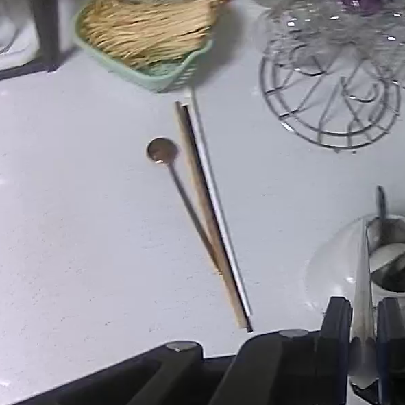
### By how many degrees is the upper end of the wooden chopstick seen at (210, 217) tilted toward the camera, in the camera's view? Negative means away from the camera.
-17

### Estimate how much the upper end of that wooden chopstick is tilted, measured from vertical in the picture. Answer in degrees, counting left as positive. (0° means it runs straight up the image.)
16

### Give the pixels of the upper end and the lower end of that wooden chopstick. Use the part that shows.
(179, 100) and (246, 333)

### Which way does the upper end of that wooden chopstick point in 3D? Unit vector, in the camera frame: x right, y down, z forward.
x=-0.26, y=-0.92, z=0.30

